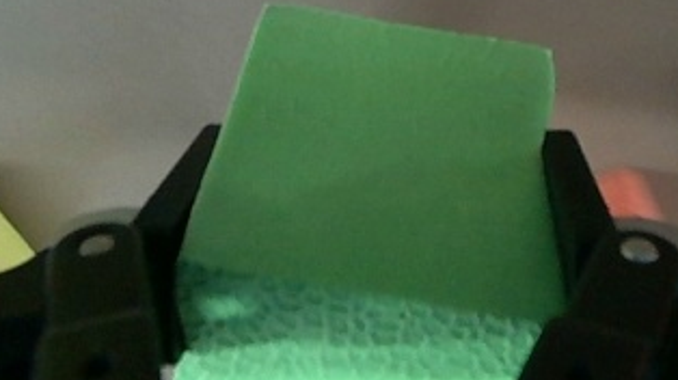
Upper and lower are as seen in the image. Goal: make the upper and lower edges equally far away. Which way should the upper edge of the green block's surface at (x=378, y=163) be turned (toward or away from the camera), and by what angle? Turn it 37 degrees toward the camera
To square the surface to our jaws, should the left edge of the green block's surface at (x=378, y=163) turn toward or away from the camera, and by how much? Turn it 6 degrees away from the camera
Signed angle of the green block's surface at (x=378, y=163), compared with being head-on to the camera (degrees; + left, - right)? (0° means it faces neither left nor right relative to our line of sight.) -3
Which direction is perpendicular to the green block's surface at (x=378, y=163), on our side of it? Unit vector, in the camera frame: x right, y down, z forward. [0.00, -0.57, -0.82]
